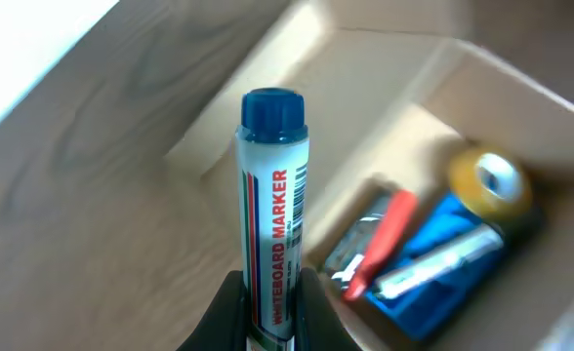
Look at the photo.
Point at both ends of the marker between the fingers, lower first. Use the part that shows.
(270, 350) and (274, 88)

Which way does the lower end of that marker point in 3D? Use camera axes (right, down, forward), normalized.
(-0.03, 0.92, 0.40)

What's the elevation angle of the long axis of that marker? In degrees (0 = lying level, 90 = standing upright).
33 deg.

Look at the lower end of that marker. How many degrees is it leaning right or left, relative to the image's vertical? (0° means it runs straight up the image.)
1 deg left.

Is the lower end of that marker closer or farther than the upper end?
Farther.

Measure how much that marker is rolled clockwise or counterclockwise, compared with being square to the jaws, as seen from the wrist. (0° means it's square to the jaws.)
0 deg.

